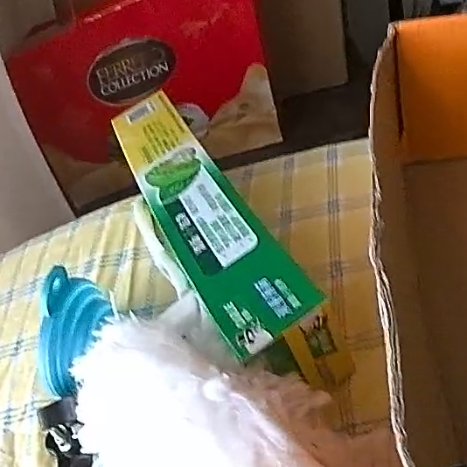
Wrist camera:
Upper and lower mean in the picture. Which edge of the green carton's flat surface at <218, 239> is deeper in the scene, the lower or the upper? upper
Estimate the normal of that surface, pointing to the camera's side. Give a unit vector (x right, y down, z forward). (-0.33, -0.68, -0.66)
